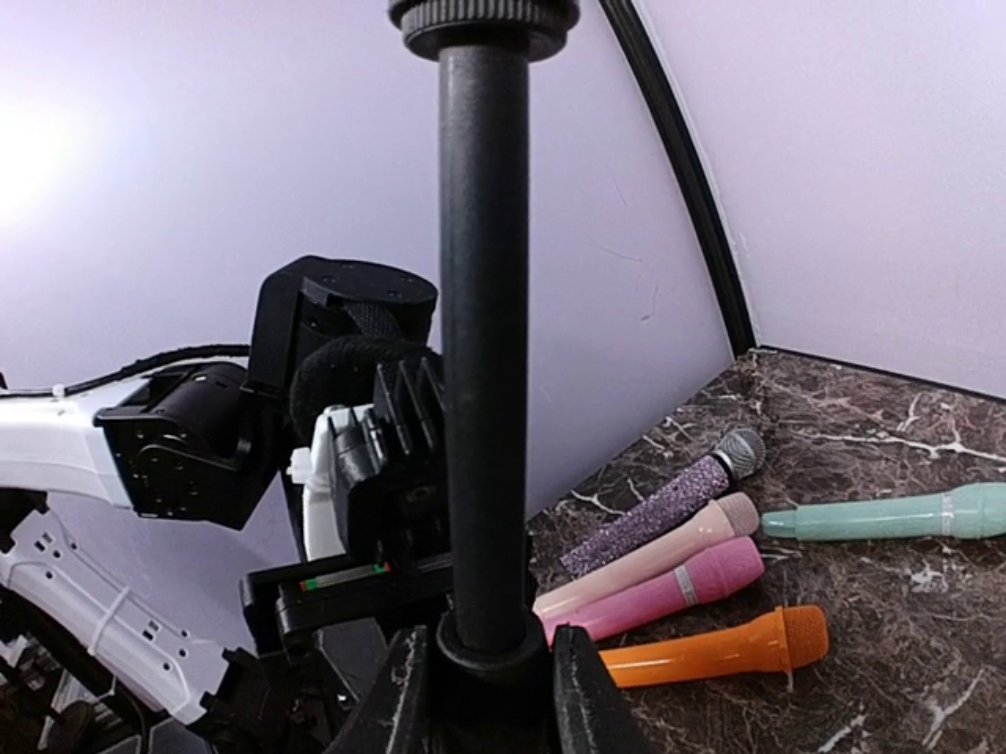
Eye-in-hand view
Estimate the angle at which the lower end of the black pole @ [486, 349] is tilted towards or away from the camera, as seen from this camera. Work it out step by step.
Ends: lower [493, 654]; upper [479, 44]
Axis, upper to lower (right, down, forward): [0.02, 0.97, 0.25]
Result: 16 deg away from the camera.
